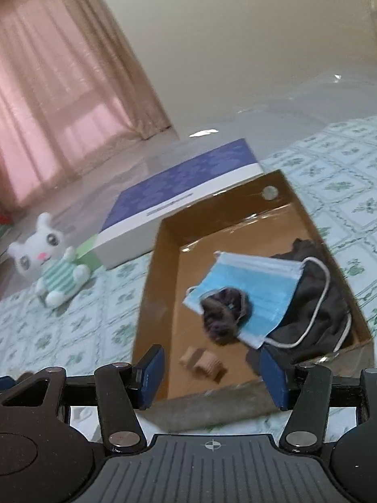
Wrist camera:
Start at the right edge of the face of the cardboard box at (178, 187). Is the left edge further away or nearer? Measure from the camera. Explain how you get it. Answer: Normal (right, down, forward): x=-0.45, y=-0.74, z=-0.50
Result: Further away
